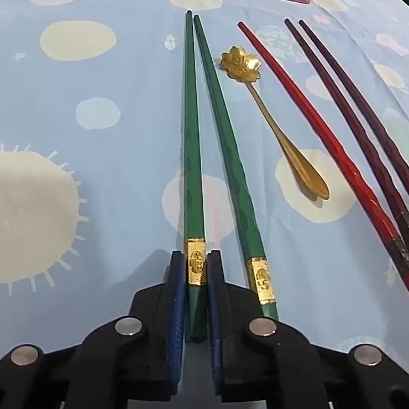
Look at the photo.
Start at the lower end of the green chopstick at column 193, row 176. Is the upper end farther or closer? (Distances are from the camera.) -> Farther.
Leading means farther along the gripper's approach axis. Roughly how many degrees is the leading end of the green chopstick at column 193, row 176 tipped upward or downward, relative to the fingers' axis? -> 36° upward.
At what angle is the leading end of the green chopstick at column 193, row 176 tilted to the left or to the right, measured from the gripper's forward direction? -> 2° to the left.
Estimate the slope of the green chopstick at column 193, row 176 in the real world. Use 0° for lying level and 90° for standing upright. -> 2°.
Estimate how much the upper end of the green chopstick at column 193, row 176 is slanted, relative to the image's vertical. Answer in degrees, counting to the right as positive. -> -2
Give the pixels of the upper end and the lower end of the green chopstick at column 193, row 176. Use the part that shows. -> column 188, row 11 and column 198, row 341
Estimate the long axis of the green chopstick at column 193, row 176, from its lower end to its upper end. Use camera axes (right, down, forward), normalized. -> [-0.04, -0.84, 0.54]
